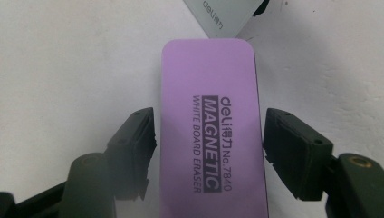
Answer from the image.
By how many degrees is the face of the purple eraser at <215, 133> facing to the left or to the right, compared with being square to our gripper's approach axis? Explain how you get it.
Normal (right, down, forward): (-0.01, -0.19, -0.98)
Fingers: (-0.01, -0.31, 0.95)
Result: To the left by 1 deg
